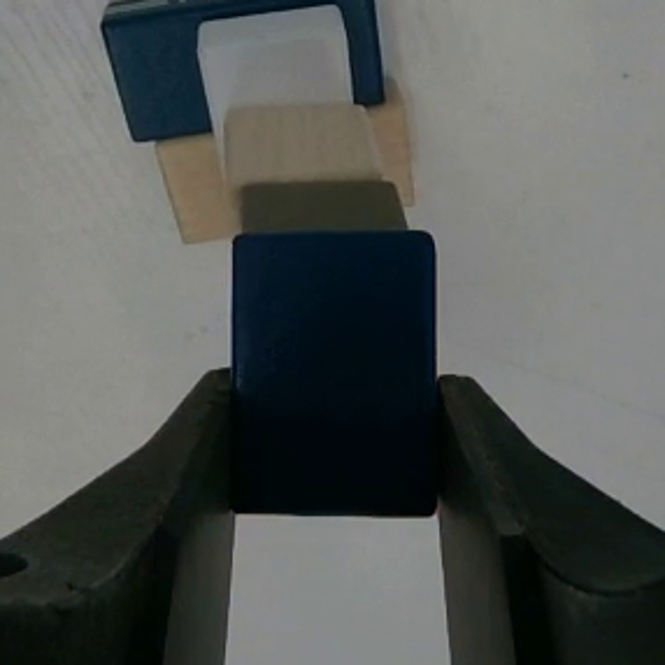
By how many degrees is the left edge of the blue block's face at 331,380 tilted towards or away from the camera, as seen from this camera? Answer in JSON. {"direction": "away", "degrees": 3}
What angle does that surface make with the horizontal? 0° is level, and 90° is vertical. 43 degrees
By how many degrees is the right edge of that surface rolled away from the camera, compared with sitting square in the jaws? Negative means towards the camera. -2
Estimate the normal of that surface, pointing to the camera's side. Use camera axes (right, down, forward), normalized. x=-0.05, y=-0.04, z=-1.00
